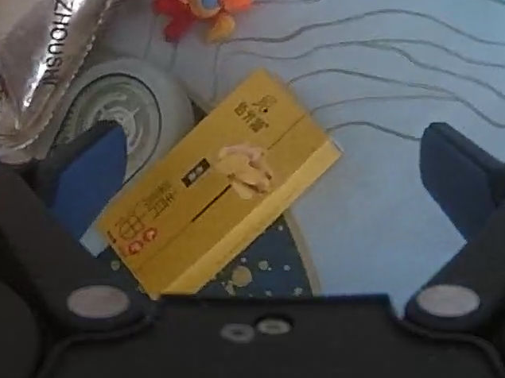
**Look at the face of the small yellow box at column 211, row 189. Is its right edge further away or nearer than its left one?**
Nearer

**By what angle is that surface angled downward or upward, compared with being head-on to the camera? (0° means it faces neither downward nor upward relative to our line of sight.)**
4° up

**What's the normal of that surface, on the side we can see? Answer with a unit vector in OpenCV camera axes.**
x=-0.25, y=-0.07, z=-0.97

